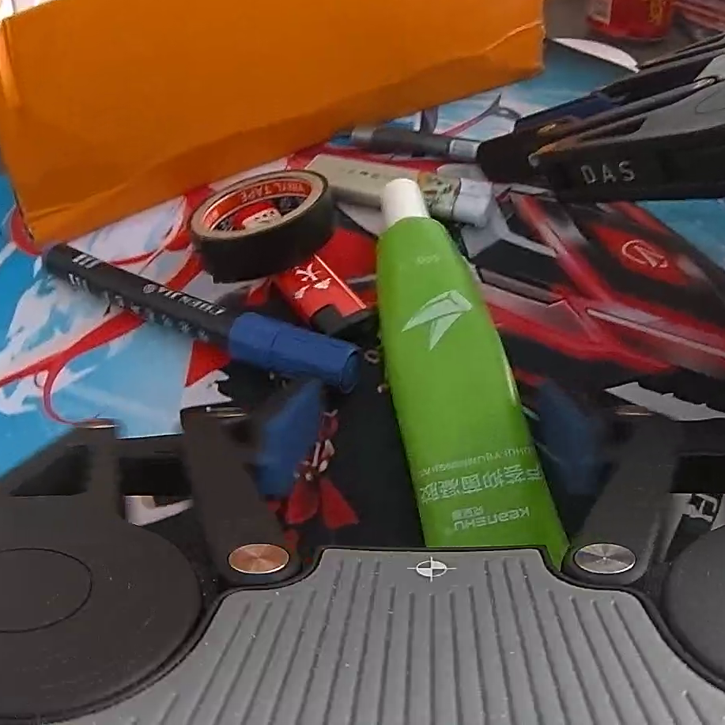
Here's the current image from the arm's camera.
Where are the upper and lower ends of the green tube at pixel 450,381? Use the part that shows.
397,179 and 504,580

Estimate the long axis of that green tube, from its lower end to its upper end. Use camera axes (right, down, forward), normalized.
[-0.10, -0.76, 0.65]

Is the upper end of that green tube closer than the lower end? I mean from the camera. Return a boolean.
false

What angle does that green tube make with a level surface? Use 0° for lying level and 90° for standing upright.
1°

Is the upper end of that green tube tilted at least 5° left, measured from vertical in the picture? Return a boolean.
true

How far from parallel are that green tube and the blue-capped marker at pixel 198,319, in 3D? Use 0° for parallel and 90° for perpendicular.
58°

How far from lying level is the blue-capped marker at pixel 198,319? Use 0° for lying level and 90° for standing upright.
1°

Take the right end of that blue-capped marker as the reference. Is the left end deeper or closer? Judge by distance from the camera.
deeper

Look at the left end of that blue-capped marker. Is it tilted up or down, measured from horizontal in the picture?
up

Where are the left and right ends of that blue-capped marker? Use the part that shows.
44,254 and 358,376

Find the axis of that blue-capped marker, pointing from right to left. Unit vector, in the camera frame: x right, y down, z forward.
[-0.89, -0.28, 0.36]

